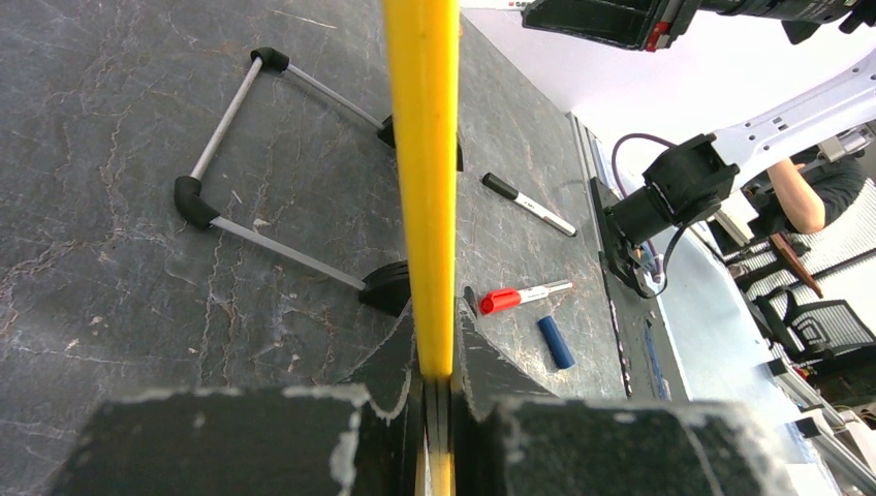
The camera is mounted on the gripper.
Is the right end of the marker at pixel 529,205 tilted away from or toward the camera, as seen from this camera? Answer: away
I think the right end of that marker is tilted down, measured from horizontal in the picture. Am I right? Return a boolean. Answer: true
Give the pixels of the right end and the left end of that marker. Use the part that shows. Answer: 576,234 and 483,176
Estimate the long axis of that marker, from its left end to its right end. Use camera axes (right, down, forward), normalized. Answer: (0.76, 0.35, 0.55)
